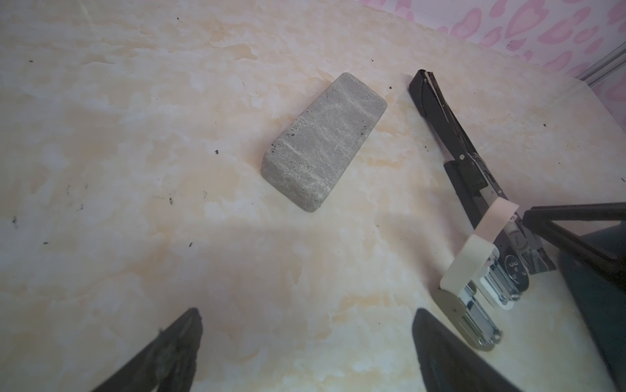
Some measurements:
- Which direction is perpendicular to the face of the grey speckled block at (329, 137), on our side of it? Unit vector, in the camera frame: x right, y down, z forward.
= [0.30, -0.42, -0.86]
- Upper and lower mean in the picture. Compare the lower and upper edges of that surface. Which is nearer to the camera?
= lower
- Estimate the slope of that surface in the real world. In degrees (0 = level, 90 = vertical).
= 1°
